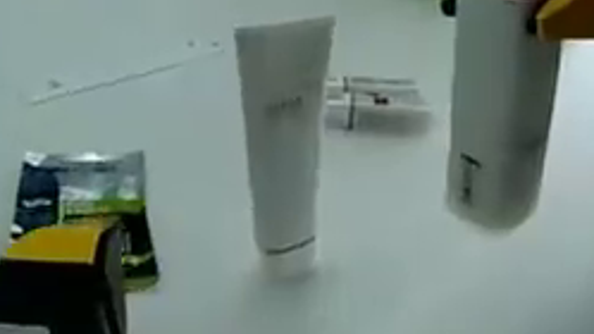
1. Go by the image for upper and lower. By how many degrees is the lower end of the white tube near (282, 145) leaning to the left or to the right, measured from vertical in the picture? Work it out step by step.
Ends: lower (287, 273); upper (283, 15)
Result: Right by 1°
